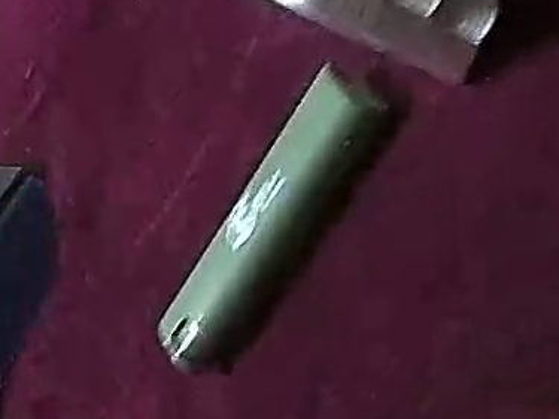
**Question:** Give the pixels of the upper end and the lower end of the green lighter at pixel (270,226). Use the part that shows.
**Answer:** (362,85) and (177,366)

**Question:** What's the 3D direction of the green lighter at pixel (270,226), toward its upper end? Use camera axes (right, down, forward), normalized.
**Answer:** (0.51, -0.78, -0.36)

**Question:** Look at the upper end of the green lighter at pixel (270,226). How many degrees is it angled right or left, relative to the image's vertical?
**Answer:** 33 deg right

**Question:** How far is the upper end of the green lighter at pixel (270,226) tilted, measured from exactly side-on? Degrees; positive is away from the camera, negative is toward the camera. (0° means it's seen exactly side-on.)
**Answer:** -23

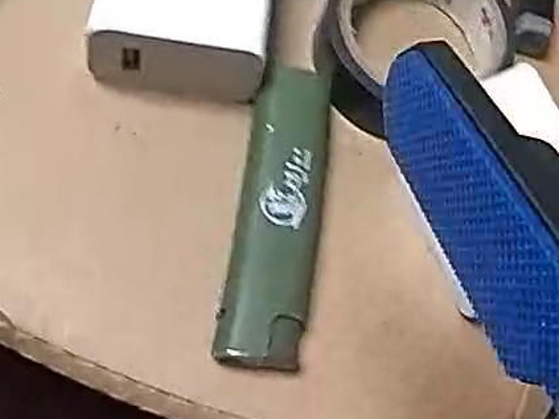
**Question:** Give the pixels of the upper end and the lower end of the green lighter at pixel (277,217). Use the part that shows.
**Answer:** (295,65) and (251,367)

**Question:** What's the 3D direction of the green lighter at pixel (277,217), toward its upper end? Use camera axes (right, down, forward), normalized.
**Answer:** (0.10, -0.93, 0.34)

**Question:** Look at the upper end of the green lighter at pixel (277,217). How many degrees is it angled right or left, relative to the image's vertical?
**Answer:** 8 deg right

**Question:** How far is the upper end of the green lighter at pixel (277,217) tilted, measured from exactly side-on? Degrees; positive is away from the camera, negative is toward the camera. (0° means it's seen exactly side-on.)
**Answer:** 20

